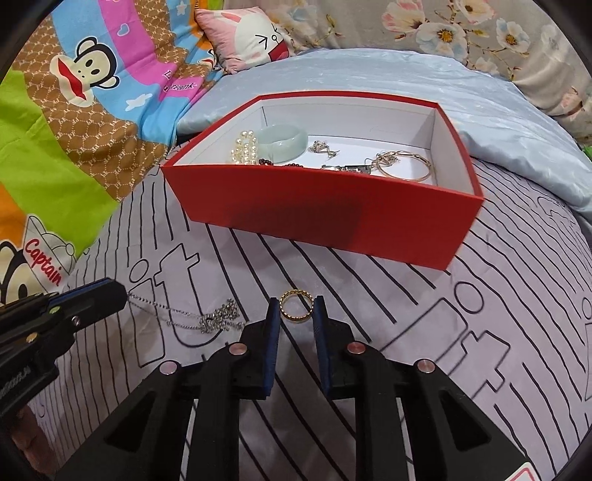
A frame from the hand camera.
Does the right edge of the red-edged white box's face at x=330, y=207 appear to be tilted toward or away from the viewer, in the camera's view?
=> toward
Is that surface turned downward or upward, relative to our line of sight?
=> down
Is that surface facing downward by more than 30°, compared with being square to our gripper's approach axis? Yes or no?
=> yes
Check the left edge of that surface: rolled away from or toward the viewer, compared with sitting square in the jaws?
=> away
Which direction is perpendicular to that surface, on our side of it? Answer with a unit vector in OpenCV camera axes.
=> (-0.35, 0.76, -0.55)
